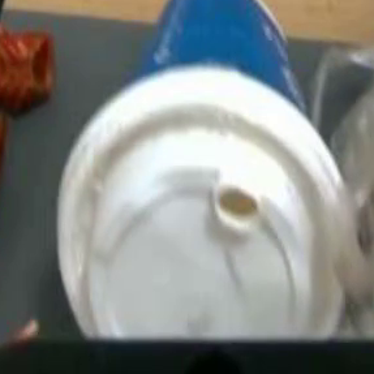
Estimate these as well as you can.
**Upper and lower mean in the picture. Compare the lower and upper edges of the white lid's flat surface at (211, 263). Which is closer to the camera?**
The upper edge

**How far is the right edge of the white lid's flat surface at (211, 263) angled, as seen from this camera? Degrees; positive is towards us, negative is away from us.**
4

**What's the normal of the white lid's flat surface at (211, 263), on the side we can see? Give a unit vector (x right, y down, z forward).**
[-0.09, 0.54, -0.84]

